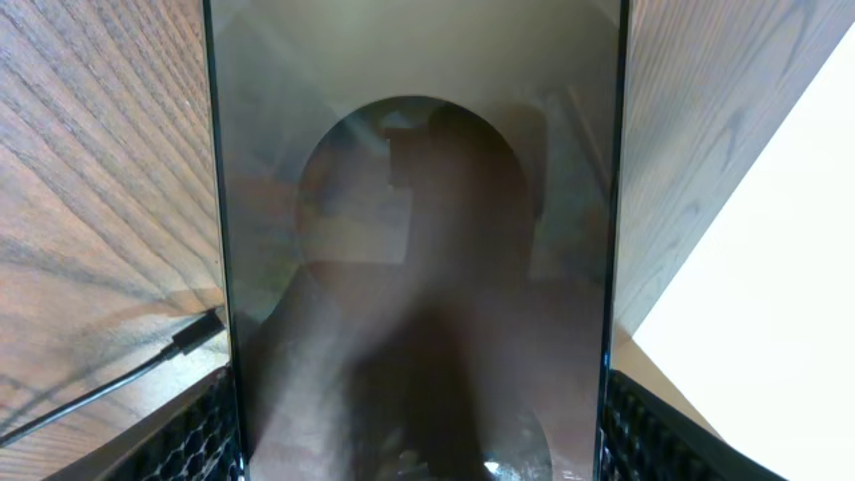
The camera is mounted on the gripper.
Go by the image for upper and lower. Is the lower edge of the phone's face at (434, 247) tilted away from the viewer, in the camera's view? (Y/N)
Y
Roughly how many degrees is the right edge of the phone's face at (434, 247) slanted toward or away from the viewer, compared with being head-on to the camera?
2° toward the viewer
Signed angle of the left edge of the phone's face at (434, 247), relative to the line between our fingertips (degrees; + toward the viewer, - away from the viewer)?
-3
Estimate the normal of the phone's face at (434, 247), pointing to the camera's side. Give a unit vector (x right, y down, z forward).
x=-0.05, y=0.17, z=-0.98
